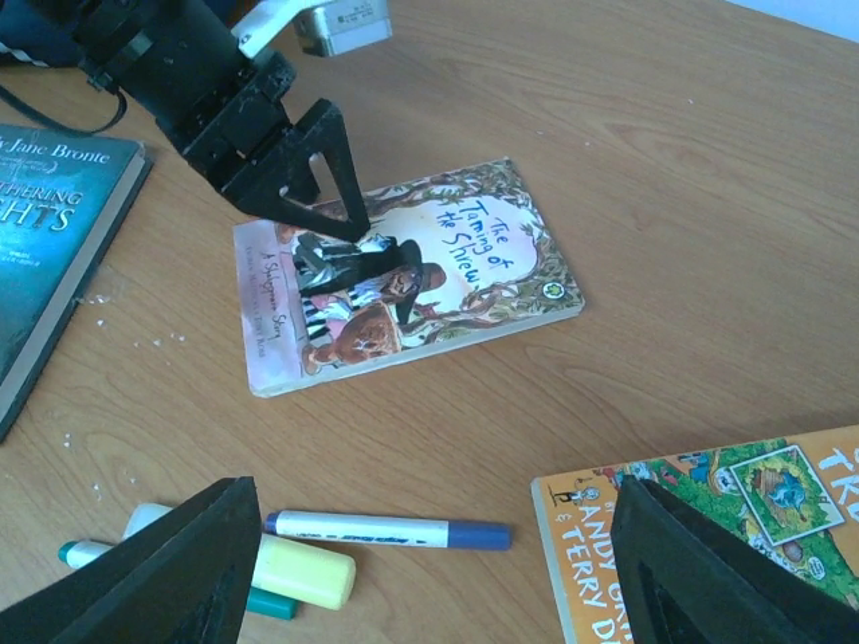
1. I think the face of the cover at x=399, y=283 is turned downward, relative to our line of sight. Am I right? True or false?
False
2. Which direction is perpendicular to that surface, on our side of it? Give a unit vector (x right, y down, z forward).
(-0.02, -0.52, -0.86)
